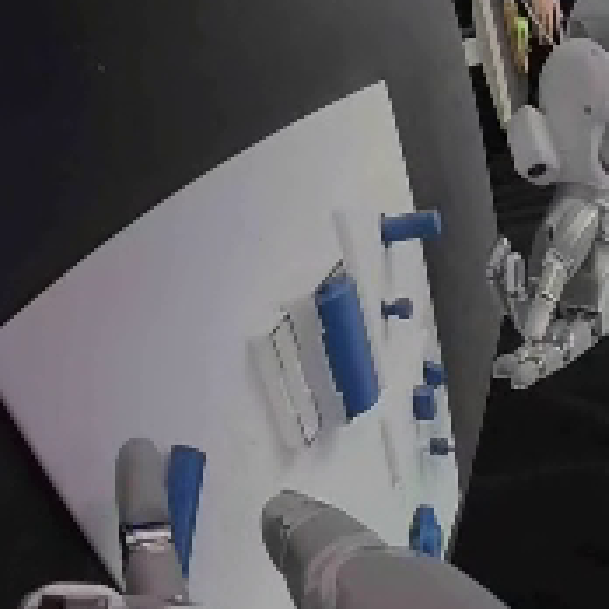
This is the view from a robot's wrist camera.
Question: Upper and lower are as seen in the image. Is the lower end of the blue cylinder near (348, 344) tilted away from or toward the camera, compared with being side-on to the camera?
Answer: Away from the camera

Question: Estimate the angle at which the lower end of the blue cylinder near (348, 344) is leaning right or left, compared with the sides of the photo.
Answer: 14 deg right

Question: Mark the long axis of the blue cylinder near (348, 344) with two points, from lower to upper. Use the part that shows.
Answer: (364, 413) and (330, 275)

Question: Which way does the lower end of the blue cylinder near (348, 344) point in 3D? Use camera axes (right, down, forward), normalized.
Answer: [0.32, 0.91, 0.27]

